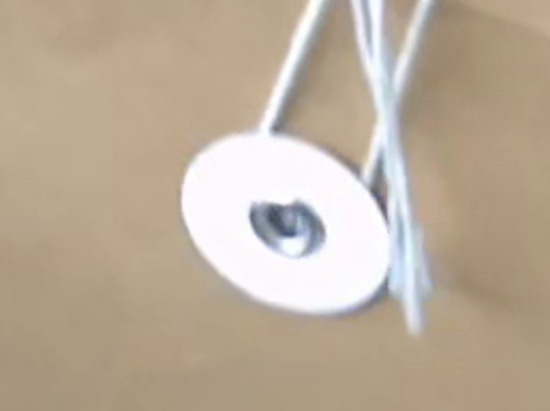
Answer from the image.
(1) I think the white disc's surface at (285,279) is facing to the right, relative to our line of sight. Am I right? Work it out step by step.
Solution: Normal (right, down, forward): x=-0.32, y=0.70, z=-0.64
Result: Nope
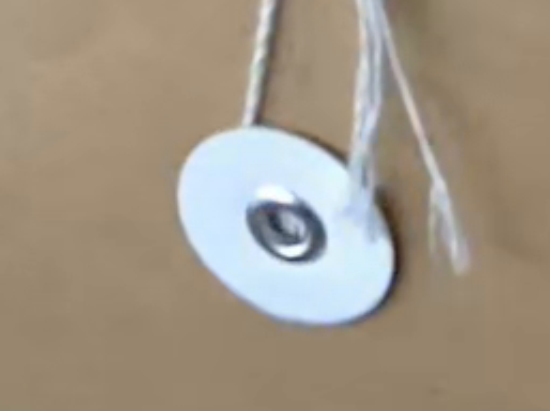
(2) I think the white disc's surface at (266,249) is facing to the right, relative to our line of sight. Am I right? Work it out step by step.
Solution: Normal (right, down, forward): x=-0.53, y=0.52, z=-0.67
Result: Nope
